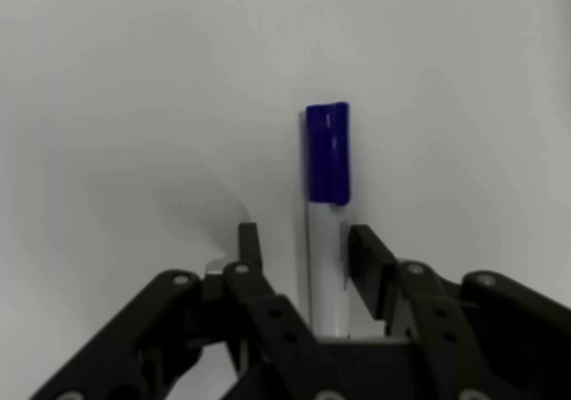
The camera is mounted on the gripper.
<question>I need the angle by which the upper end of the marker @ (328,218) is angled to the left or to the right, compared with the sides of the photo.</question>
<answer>0 degrees.</answer>
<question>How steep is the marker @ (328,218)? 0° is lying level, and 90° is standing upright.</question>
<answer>6 degrees.</answer>
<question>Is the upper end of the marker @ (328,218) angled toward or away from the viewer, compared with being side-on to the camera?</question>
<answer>Toward the viewer.</answer>
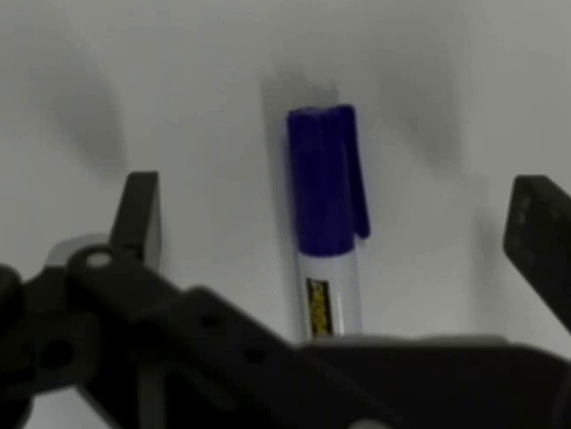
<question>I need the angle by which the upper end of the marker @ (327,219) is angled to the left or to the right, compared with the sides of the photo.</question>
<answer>2 degrees to the left.</answer>
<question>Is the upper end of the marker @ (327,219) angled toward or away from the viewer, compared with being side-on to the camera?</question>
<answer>Toward the viewer.</answer>
